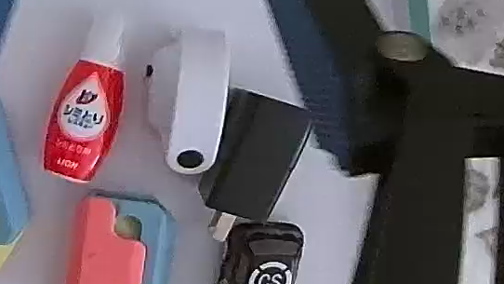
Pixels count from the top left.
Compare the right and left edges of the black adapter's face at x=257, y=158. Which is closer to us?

Left.

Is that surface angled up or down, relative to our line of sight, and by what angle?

14 deg down.

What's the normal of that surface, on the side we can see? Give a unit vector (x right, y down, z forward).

[0.17, 0.21, -0.96]

